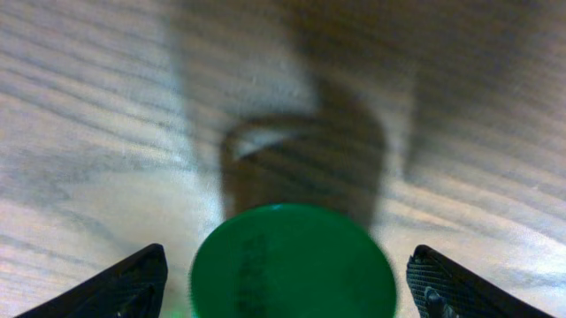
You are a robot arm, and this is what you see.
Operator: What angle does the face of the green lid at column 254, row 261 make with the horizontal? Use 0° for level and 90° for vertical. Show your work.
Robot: Normal (right, down, forward): (-0.12, -0.42, -0.90)
Up: (-0.05, 0.47, -0.88)
Result: 53°
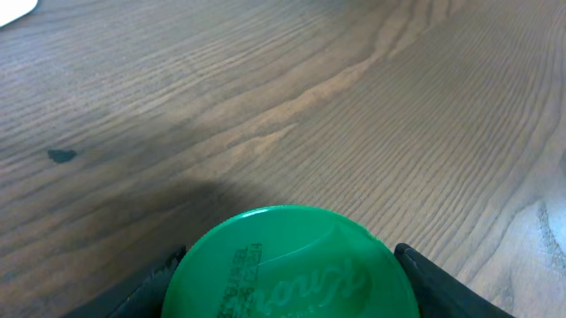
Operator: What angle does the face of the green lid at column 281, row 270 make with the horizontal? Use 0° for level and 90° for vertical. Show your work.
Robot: Normal (right, down, forward): (0.00, -0.57, -0.82)
Up: (0.17, -0.51, -0.84)
Result: 11°
